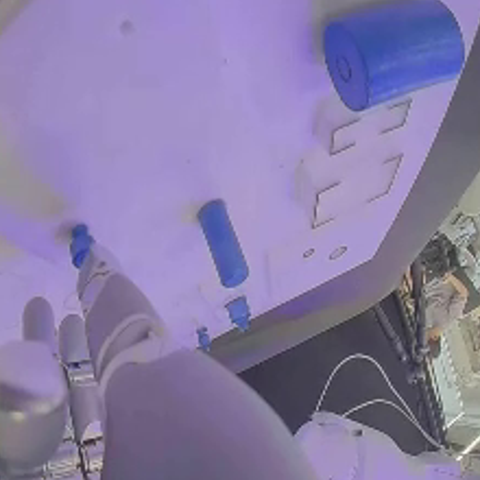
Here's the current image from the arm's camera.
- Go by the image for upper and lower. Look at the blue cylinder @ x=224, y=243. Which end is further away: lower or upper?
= The upper end
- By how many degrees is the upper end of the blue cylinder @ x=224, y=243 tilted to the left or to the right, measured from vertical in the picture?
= To the left by 22°
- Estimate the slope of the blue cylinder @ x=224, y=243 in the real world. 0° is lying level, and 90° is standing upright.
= 87°
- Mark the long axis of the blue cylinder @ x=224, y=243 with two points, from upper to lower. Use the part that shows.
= x=207, y=202 and x=240, y=284
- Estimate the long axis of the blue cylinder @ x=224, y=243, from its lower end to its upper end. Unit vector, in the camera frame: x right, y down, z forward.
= (-0.40, -0.79, 0.46)
